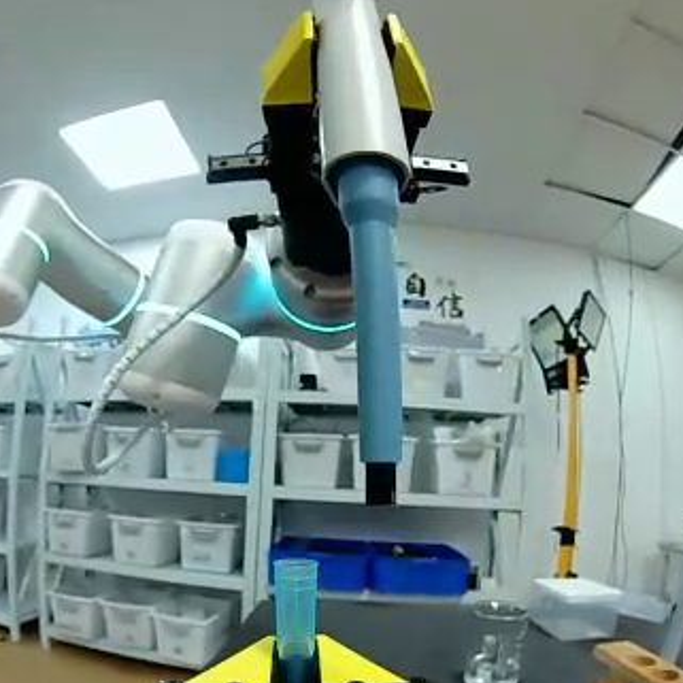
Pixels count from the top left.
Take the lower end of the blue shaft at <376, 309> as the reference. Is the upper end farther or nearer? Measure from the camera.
farther
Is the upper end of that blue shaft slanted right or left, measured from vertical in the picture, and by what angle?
left by 3°
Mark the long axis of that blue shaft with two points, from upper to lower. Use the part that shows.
<364, 158> and <382, 462>
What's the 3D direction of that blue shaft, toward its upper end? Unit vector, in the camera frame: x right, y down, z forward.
(-0.02, -0.95, 0.30)
